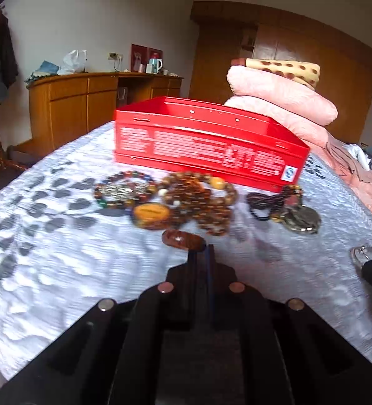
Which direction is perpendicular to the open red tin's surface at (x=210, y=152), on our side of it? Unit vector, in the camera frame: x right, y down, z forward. [-0.15, 0.56, -0.81]
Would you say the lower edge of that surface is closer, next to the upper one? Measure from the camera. no
